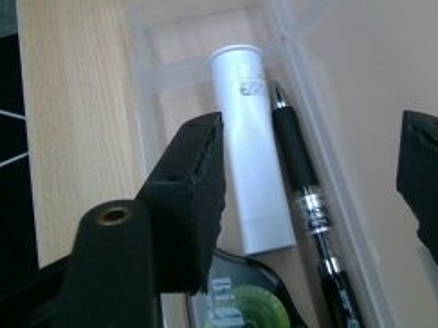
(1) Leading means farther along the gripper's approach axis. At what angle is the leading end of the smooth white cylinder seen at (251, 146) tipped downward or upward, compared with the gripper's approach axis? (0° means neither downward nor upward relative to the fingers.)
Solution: upward by 51 deg
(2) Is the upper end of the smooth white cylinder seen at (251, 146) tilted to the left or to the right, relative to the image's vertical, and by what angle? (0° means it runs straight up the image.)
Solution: to the left by 11 deg
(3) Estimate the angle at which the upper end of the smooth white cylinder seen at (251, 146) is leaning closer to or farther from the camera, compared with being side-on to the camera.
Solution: farther from the camera by 18 deg
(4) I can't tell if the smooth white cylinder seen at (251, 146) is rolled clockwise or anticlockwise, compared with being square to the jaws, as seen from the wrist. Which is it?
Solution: anticlockwise
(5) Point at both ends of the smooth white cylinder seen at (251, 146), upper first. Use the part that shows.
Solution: (233, 45) and (271, 250)
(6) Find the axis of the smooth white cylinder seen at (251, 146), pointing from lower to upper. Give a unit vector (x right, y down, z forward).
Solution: [-0.15, -0.95, 0.27]
